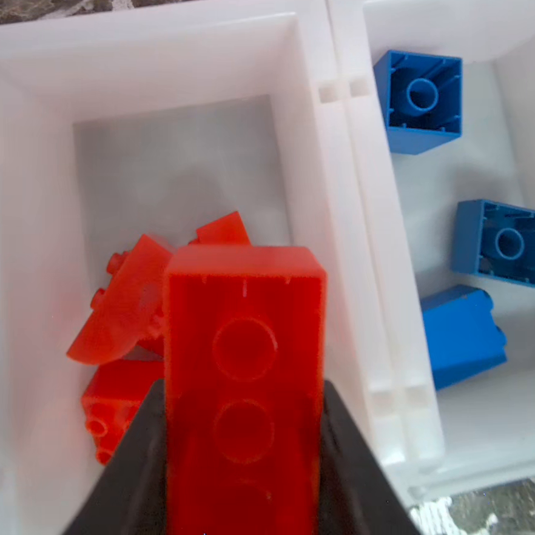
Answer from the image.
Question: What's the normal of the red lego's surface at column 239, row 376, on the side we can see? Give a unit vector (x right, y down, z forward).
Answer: (0.11, 0.31, -0.95)

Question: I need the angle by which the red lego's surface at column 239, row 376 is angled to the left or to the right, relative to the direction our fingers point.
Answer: Right by 2°

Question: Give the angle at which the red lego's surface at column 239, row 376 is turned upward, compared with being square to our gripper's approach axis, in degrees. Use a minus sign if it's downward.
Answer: 21

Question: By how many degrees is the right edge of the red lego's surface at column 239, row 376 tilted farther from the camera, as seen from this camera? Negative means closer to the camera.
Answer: 3

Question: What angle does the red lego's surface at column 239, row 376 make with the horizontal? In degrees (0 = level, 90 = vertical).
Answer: 13°

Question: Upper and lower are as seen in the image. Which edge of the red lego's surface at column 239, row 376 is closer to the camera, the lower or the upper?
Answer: Upper

